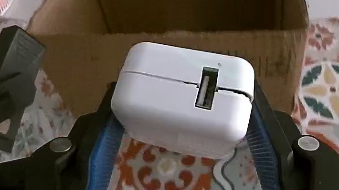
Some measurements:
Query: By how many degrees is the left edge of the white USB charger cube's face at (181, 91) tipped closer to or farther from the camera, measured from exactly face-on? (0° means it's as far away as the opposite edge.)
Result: 1° farther
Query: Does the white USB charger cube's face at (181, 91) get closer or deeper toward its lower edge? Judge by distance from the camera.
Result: closer
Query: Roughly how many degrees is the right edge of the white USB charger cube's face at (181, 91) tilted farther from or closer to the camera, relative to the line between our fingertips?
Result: 1° closer
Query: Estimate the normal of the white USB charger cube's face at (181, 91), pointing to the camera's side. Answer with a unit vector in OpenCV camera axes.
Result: (-0.06, -0.31, -0.95)
